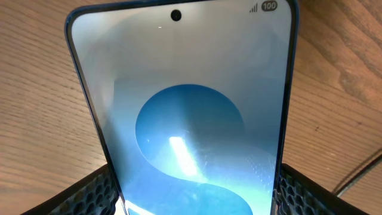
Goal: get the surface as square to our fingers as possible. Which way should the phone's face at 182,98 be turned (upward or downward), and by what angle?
Turn it 5° down
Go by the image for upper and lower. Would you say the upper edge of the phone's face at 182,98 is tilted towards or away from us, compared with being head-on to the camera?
Towards
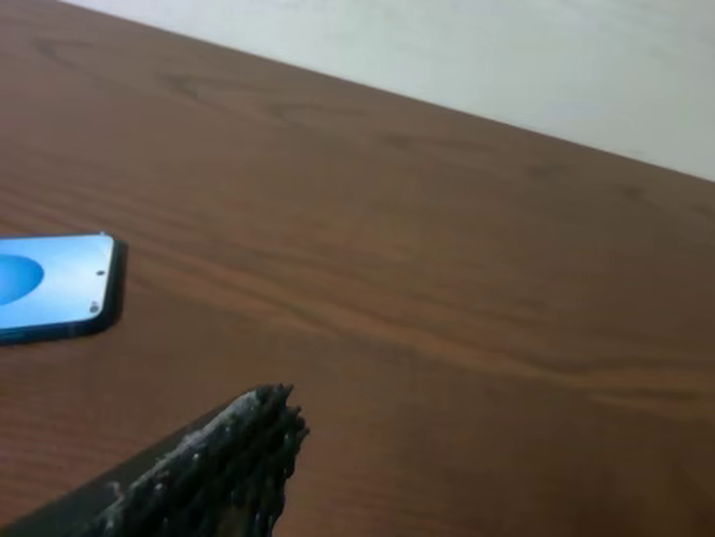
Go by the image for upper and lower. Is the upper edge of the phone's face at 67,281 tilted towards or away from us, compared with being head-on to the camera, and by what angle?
50° away
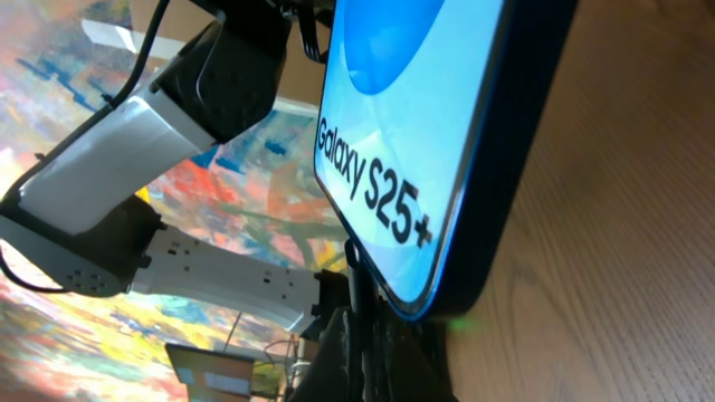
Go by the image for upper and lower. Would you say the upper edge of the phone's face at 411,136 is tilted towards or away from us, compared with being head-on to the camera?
Away
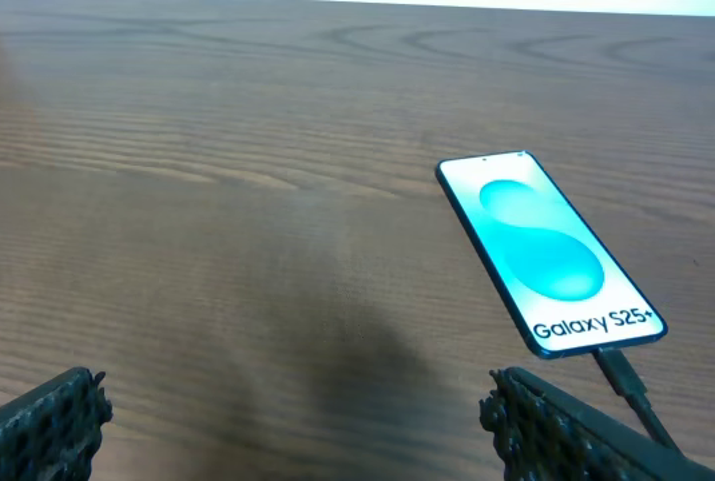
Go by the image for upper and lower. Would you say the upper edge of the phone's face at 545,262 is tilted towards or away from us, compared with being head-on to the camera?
Away
